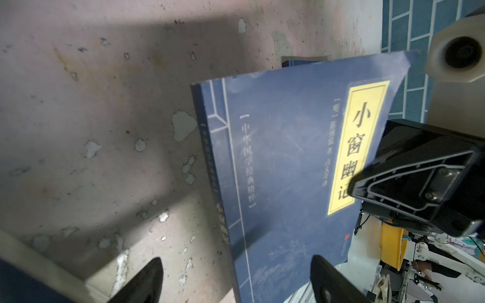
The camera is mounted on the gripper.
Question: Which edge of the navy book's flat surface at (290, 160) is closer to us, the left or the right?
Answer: Left.

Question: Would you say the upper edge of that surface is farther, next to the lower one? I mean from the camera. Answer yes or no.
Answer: No.

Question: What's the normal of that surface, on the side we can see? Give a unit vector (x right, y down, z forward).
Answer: (0.49, 0.28, -0.82)

